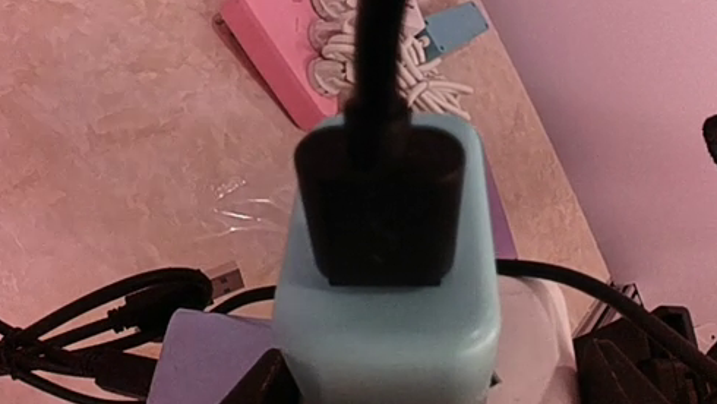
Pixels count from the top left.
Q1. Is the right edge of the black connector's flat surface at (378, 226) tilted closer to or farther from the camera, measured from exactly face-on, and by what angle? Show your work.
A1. Normal (right, down, forward): [-0.10, 0.66, -0.75]
Result: 5° closer

